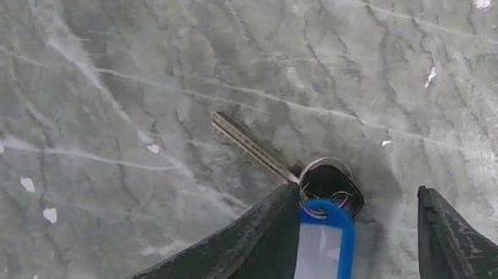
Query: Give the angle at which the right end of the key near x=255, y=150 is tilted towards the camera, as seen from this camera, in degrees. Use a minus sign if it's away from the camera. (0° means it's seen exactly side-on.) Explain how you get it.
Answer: Ends: right x=297, y=184; left x=211, y=114
Axis, left to right (right, down, forward): x=0.77, y=0.64, z=-0.03
Result: 1
